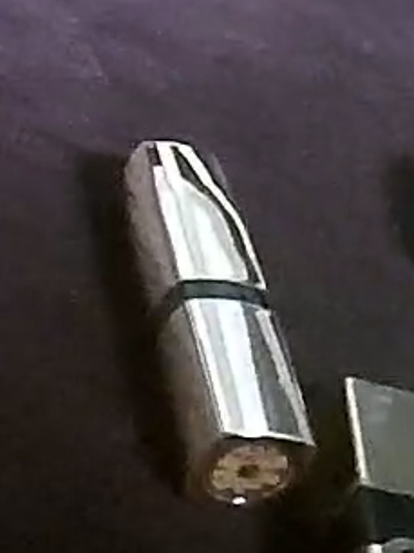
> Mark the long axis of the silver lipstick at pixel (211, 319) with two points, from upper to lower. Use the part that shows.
(153, 139) and (264, 502)
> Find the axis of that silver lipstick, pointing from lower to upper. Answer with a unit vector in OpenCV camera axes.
x=-0.21, y=-0.70, z=0.68
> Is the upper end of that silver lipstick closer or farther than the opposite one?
Farther.
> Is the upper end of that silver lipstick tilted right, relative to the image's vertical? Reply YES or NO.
NO
